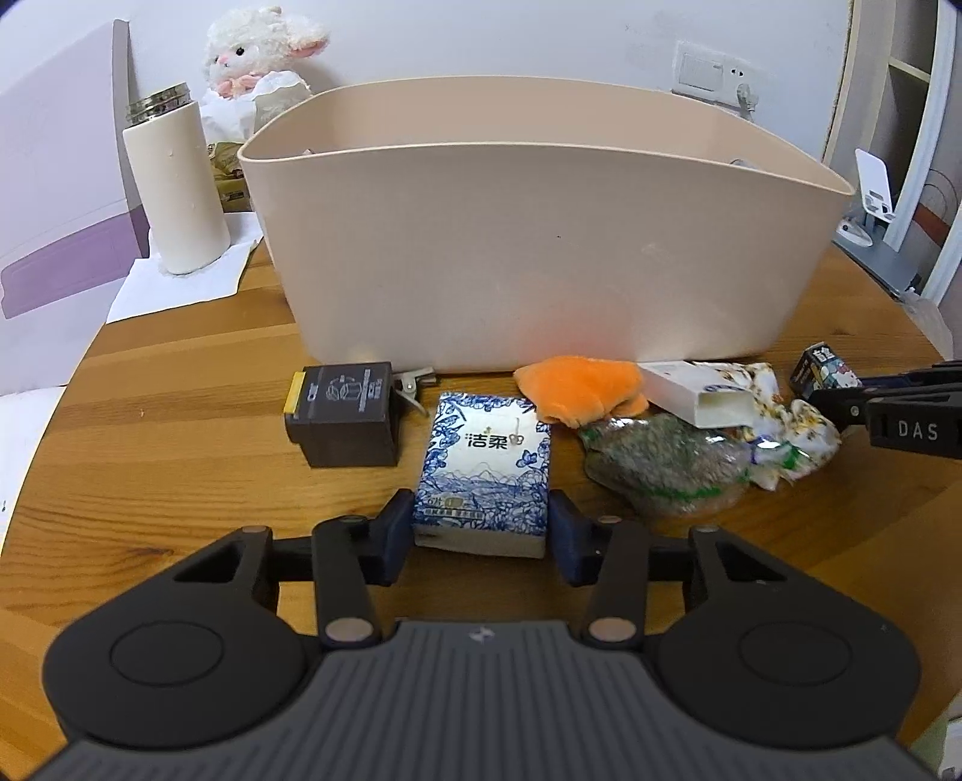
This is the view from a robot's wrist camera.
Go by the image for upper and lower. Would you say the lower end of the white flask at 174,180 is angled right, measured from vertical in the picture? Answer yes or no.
yes

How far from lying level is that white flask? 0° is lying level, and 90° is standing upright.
89°

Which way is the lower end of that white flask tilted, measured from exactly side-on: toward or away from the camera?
away

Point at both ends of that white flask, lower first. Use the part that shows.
203,266 and 153,94

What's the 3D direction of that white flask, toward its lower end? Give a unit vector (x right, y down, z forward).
[-0.01, 0.67, 0.74]

